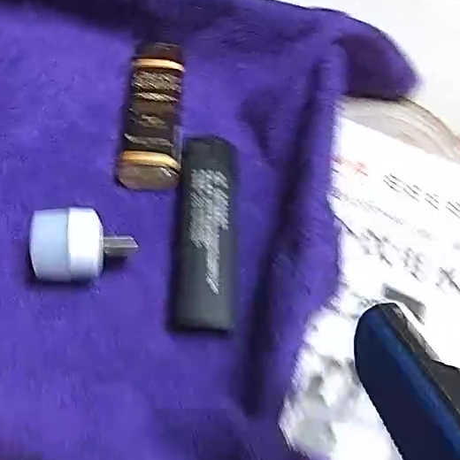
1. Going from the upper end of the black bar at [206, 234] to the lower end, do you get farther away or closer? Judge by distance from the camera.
closer
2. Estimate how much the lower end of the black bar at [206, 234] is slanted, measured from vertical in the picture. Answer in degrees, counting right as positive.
0
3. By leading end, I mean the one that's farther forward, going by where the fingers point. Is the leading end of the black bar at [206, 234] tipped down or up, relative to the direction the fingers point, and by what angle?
37° up
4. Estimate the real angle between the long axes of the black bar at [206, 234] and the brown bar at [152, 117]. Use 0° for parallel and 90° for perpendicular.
1°
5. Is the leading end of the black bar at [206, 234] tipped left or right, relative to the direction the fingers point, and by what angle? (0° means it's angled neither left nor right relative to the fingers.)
6° right
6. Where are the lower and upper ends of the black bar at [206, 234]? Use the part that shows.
[205, 333] and [206, 136]
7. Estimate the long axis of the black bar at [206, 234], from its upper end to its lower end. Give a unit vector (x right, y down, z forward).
x=0.02, y=0.87, z=-0.50
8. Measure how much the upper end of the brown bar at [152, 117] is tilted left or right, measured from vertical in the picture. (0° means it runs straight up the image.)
5° right
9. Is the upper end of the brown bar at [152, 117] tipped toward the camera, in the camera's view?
no
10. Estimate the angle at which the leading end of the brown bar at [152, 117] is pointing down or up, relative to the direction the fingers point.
36° up
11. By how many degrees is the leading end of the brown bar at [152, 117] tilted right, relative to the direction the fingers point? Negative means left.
7
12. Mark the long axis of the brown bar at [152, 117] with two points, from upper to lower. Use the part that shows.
[158, 42] and [144, 192]
